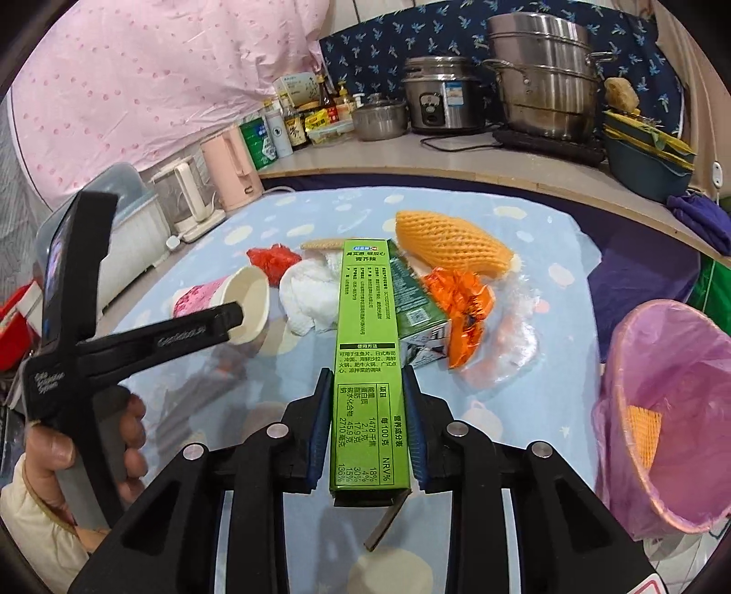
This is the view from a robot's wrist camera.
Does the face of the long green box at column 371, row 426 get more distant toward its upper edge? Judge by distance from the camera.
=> yes
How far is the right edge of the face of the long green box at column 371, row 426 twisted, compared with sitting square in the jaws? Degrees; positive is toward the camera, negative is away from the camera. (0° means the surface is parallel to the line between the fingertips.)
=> -2
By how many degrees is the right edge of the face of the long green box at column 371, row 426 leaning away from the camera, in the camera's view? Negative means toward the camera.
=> 3
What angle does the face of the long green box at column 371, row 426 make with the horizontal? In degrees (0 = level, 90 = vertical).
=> 13°
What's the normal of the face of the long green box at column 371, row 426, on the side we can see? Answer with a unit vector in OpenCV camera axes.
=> (0.03, -0.68, -0.73)
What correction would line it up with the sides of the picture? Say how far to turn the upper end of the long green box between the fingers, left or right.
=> turn it 1° right
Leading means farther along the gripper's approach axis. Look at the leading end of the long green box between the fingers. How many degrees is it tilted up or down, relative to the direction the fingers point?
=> 32° up
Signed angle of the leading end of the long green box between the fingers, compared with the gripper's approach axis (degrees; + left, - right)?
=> 1
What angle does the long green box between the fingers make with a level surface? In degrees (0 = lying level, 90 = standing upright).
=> 3°
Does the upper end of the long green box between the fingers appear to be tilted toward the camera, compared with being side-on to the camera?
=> no
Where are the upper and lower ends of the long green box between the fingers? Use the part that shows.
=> column 366, row 239 and column 369, row 505
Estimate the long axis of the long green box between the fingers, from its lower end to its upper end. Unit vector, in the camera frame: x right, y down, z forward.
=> (-0.01, -0.71, 0.70)
